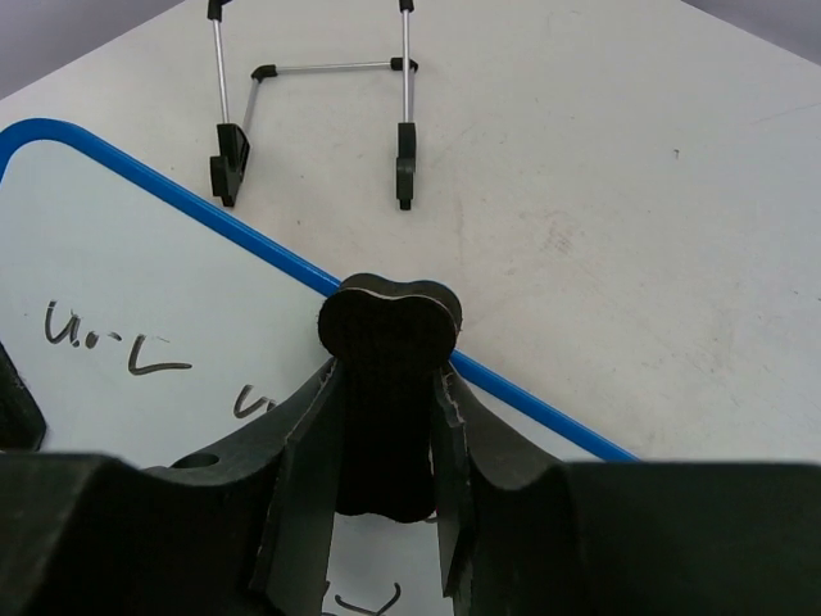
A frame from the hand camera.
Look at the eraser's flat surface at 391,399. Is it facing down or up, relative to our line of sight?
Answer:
Down
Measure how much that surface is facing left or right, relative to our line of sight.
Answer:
Left by 9 degrees
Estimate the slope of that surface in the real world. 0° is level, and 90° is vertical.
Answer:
43 degrees
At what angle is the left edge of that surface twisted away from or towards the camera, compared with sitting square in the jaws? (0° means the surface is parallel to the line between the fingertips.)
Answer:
Away by 6 degrees
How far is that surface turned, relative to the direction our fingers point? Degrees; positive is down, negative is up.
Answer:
-34
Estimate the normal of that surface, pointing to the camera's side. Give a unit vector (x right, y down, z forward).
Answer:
x=-0.12, y=0.27, z=-0.96
